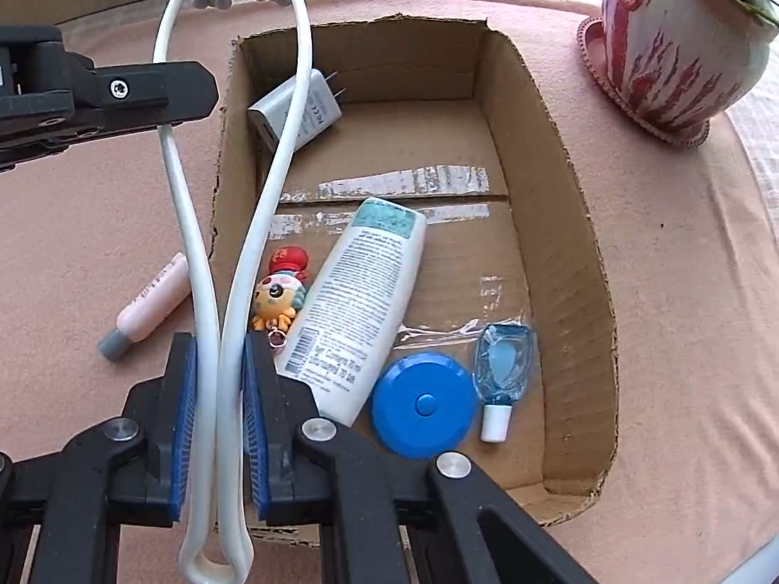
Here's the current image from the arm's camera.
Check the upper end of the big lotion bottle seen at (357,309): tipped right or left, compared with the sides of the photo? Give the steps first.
Ends: upper (398,204); lower (309,410)
Result: right

